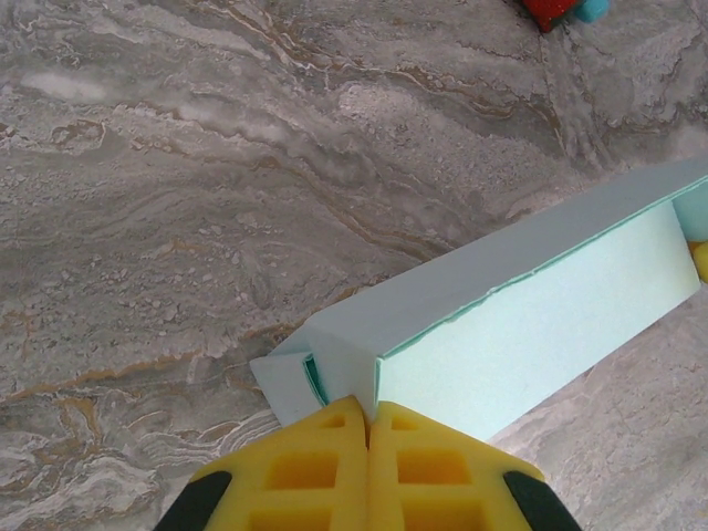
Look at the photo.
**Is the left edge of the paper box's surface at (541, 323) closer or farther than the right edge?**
Closer

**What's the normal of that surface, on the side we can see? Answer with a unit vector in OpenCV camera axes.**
x=0.39, y=-0.03, z=-0.92

